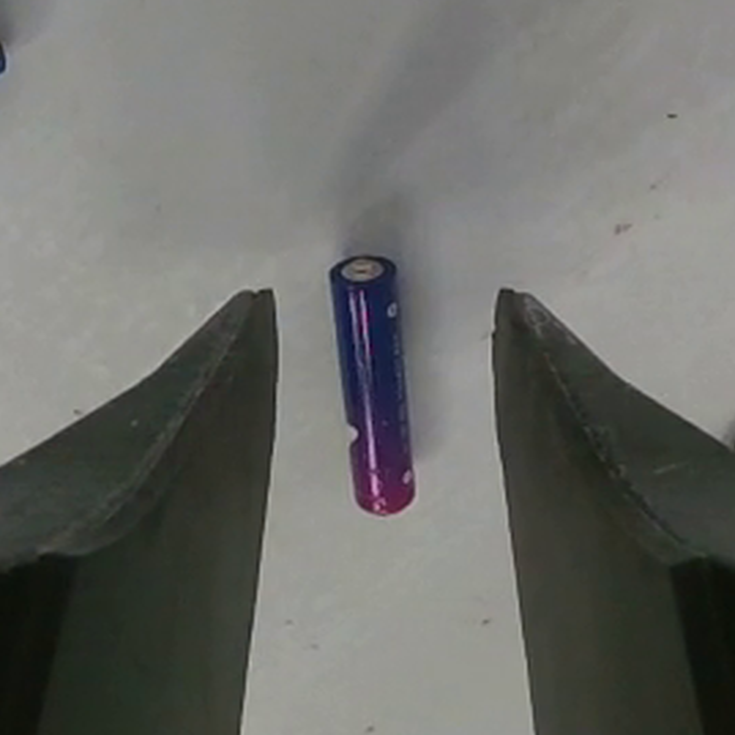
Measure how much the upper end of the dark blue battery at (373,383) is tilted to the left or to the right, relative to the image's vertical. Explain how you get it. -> Ends: upper (359,257); lower (388,515)
Result: 7 deg left.
